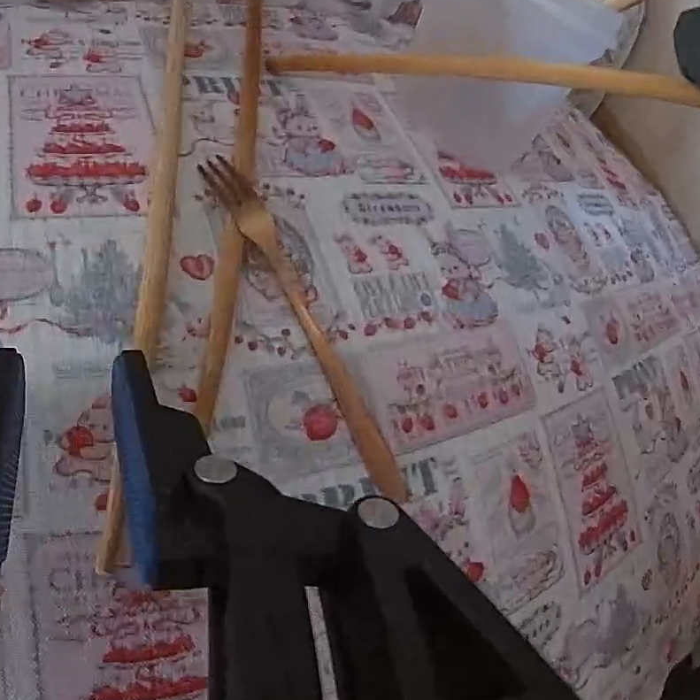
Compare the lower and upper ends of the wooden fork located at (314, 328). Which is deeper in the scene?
the upper end
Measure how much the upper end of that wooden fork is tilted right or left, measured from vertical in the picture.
28 deg left
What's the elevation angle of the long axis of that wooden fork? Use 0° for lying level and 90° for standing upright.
2 deg
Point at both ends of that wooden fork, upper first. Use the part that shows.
(214, 155) and (398, 506)
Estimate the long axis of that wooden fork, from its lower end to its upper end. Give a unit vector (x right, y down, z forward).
[-0.49, -0.86, 0.13]
